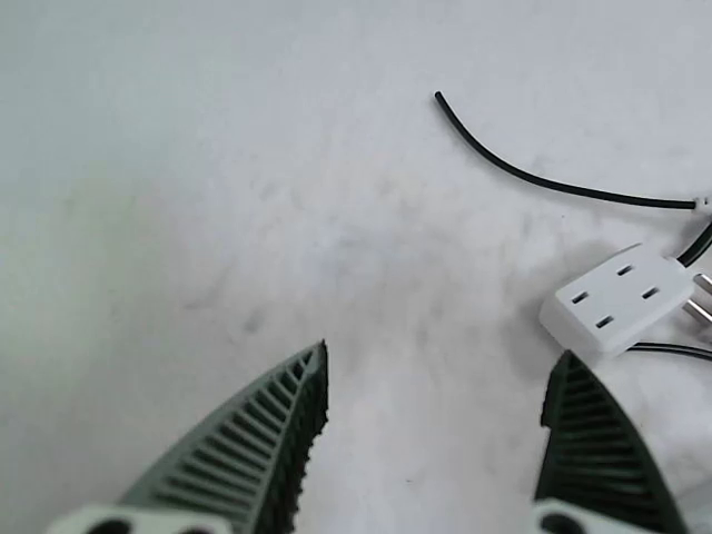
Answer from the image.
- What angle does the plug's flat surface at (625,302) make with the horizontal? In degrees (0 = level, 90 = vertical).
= 20°
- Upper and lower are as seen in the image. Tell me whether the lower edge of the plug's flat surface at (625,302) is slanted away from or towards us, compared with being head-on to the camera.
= Towards us
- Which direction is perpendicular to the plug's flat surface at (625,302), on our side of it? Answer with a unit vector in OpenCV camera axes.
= x=-0.20, y=-0.56, z=-0.81
